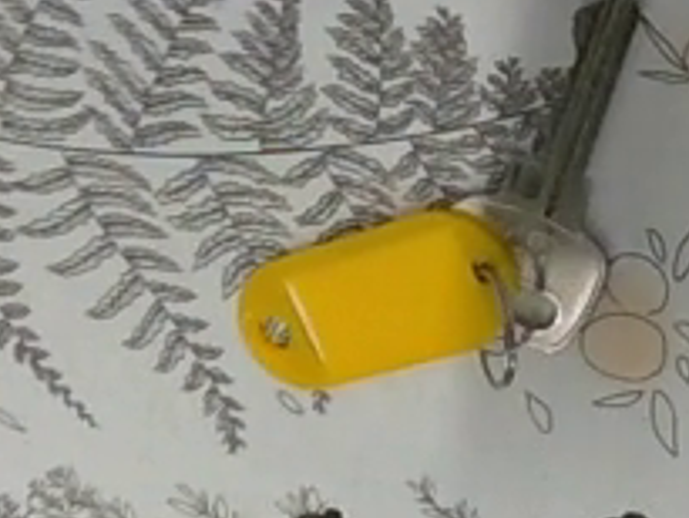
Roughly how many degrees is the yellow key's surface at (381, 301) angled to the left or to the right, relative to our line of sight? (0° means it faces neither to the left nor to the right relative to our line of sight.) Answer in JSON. {"direction": "left", "degrees": 25}
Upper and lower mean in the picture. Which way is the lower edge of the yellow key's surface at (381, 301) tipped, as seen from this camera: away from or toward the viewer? away
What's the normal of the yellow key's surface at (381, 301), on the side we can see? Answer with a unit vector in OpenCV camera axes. x=-0.42, y=0.30, z=-0.86
